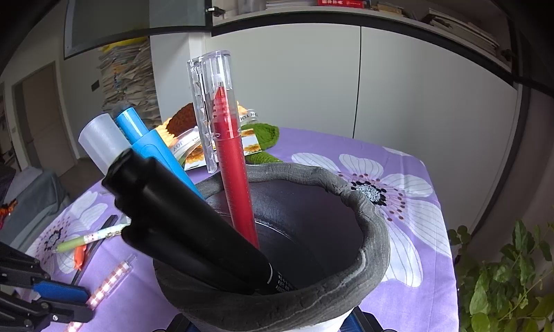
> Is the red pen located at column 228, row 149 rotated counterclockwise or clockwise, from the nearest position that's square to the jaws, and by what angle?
7° CCW
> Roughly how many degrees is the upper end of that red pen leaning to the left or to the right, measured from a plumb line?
2° left
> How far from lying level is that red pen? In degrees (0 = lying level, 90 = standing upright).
78°
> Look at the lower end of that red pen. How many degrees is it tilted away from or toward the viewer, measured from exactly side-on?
12° away
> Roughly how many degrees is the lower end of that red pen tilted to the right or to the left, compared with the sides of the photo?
10° right
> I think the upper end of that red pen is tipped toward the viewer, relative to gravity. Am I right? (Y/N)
N
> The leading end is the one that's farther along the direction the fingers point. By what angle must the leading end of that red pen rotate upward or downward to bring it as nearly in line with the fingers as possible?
Turn it 70° up
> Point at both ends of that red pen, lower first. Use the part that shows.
column 249, row 249 and column 213, row 51
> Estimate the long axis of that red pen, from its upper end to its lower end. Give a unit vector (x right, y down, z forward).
(0.10, 0.96, 0.27)
